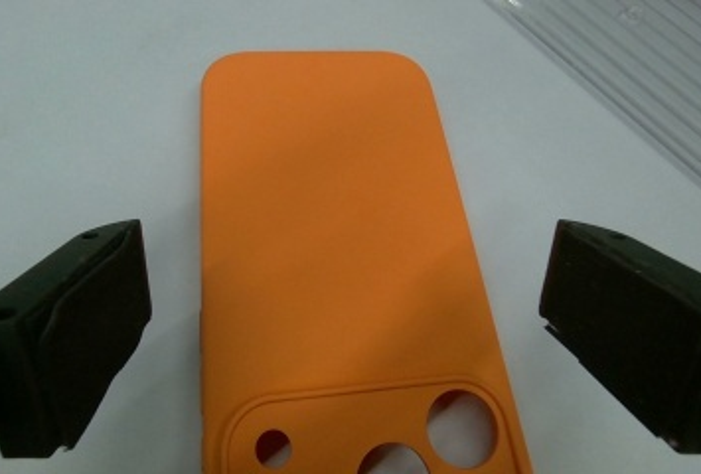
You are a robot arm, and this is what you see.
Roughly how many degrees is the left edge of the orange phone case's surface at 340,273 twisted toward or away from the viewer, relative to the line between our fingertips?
6° toward the viewer
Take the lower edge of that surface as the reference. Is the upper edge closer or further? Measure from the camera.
Further
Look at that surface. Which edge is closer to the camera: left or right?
The left edge
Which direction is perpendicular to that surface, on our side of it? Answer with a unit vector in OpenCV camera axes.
[0.17, -0.41, -0.90]
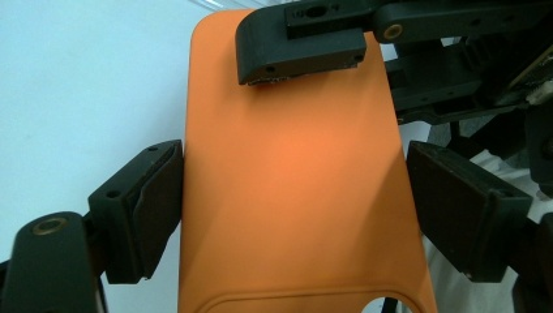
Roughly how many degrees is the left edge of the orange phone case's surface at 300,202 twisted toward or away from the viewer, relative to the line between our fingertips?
1° toward the viewer
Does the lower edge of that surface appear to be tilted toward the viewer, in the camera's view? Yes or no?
Yes
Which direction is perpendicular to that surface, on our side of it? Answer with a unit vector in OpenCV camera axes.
[0.02, -0.32, -0.95]
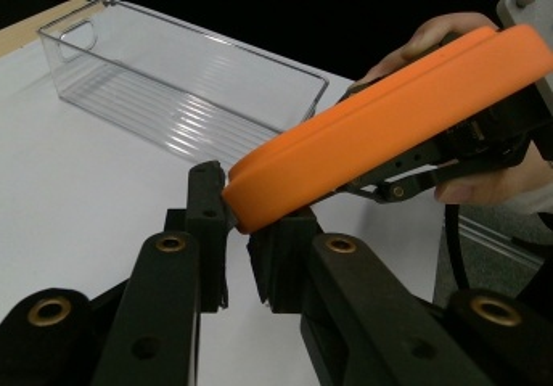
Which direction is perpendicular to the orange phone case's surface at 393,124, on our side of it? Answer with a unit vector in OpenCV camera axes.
[0.06, -0.04, -1.00]
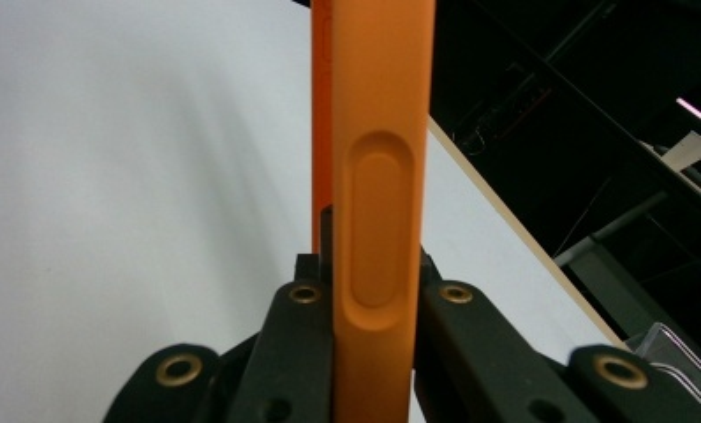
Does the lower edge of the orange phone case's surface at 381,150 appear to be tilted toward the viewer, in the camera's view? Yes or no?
No
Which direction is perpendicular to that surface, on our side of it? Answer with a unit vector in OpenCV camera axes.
[-0.01, 0.31, -0.95]
